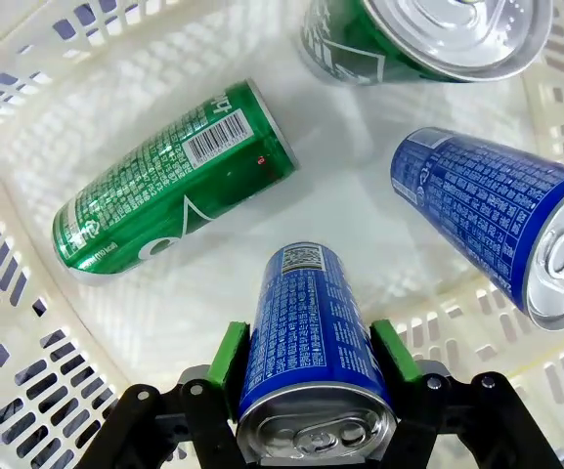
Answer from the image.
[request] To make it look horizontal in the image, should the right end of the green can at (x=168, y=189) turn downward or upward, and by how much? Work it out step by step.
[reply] Ends: right (x=277, y=122); left (x=64, y=265)
Result: turn it 34° downward
